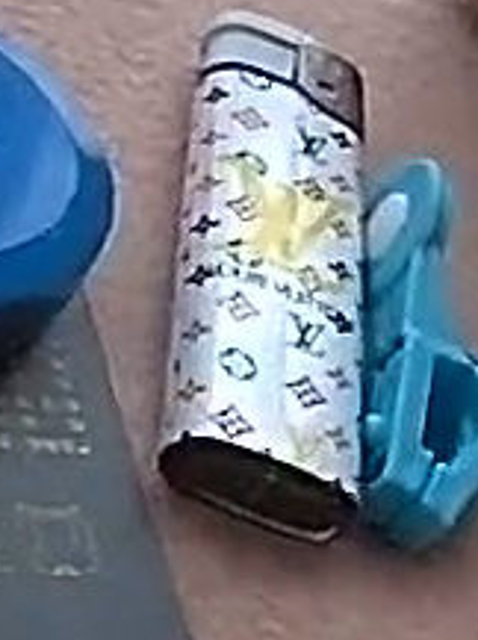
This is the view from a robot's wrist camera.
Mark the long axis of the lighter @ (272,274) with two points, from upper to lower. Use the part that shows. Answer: (284,14) and (257,536)
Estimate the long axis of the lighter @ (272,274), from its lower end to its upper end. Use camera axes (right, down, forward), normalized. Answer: [0.05, -0.69, 0.72]
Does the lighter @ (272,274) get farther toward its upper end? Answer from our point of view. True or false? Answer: True
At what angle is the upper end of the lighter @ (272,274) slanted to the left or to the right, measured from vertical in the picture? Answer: 3 deg right
